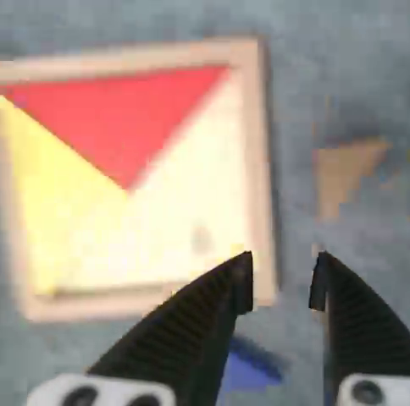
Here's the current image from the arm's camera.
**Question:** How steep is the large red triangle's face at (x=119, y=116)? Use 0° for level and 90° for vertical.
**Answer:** 1°

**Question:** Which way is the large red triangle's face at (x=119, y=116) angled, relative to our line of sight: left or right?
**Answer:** Left

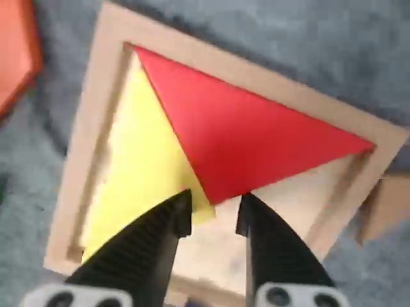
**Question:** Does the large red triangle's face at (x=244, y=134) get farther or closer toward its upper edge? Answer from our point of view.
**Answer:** Closer

